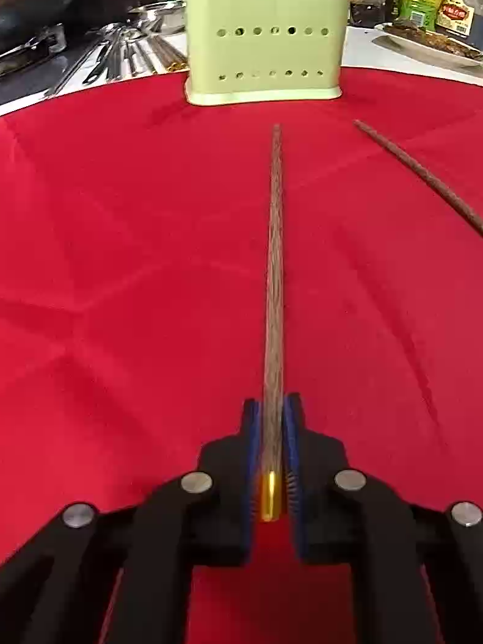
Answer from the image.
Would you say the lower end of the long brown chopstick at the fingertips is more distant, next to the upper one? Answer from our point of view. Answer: No.
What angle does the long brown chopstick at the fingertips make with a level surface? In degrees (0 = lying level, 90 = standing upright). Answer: 2 degrees.
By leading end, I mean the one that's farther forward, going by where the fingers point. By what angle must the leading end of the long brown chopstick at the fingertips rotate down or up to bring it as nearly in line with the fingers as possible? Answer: Turn it 38 degrees down.
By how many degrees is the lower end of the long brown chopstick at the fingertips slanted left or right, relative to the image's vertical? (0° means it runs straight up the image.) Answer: 1 degree left.
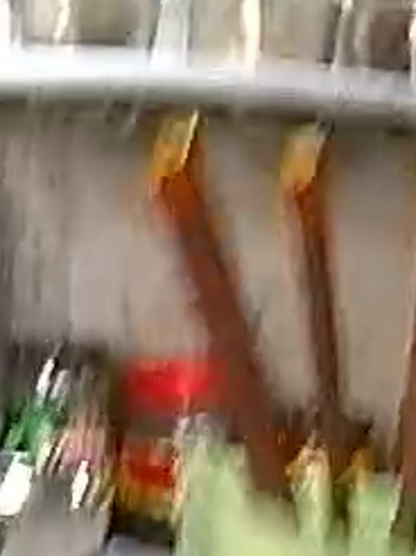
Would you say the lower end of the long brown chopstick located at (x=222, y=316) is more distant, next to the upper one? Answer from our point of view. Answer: Yes.
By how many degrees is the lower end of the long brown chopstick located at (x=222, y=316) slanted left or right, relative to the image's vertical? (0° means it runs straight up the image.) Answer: 17 degrees right.
